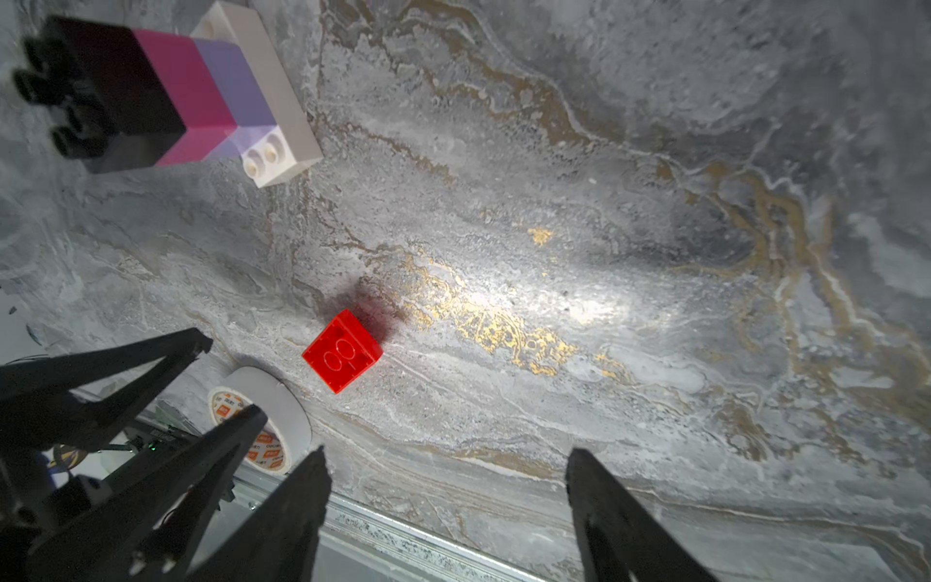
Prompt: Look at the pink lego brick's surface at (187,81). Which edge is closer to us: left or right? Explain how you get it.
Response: Normal (right, down, forward): (0.92, -0.17, -0.36)
Result: left

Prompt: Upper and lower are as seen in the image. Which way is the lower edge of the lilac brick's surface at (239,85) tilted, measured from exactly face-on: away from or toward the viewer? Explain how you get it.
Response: Normal (right, down, forward): (0.89, -0.18, -0.43)
Result: toward

